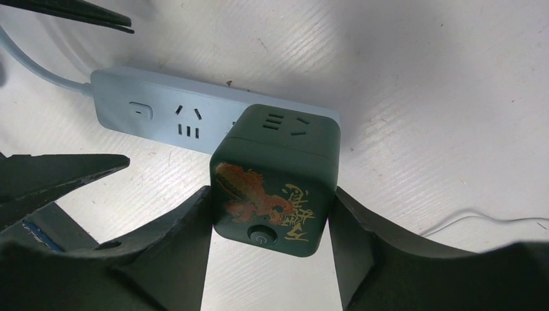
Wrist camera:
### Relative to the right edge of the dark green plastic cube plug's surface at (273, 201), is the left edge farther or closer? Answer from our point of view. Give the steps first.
Normal (right, down, forward): x=-0.21, y=0.44, z=-0.87
Result: Farther

